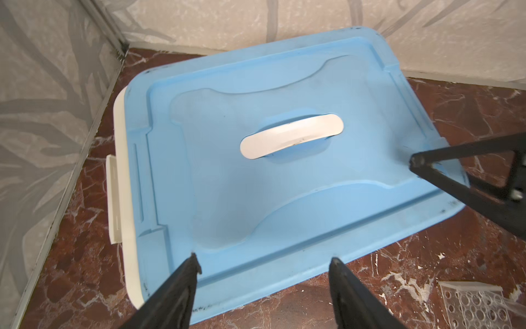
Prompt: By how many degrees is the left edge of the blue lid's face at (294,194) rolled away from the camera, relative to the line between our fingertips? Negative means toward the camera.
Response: -1

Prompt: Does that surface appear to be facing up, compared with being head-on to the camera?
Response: Yep.

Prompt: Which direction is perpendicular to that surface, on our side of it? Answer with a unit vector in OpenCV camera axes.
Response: (0.02, -0.32, -0.95)

